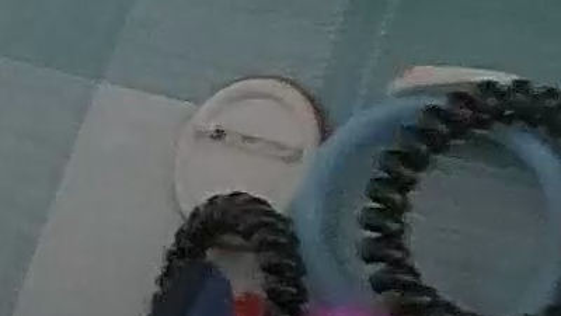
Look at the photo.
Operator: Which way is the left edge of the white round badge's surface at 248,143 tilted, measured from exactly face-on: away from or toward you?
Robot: away
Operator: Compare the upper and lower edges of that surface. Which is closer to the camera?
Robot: lower
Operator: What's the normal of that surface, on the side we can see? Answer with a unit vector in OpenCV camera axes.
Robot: (-0.52, -0.30, -0.80)
